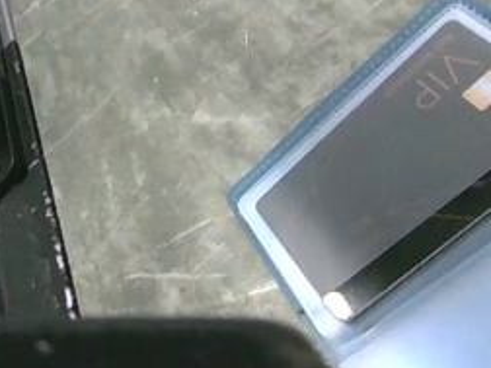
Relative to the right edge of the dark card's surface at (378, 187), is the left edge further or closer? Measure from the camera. Further
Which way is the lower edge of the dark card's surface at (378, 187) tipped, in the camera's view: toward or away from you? Toward
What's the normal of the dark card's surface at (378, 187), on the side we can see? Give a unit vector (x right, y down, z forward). [-0.63, -0.32, -0.71]
